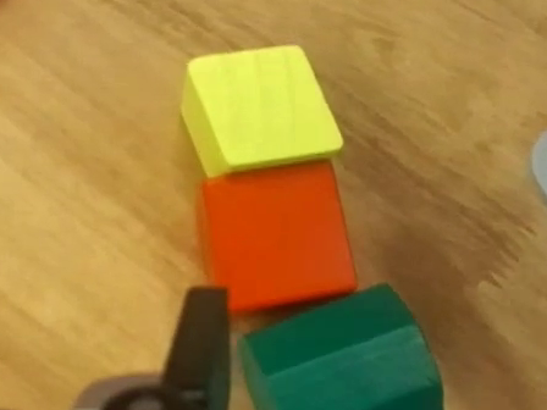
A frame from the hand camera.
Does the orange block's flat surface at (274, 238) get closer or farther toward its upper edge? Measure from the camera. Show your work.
Normal (right, down, forward): [0.10, -0.22, -0.97]
Result: farther
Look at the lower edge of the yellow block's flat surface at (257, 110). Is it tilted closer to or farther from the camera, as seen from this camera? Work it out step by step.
Normal (right, down, forward): [0.12, -0.23, -0.97]
Result: closer
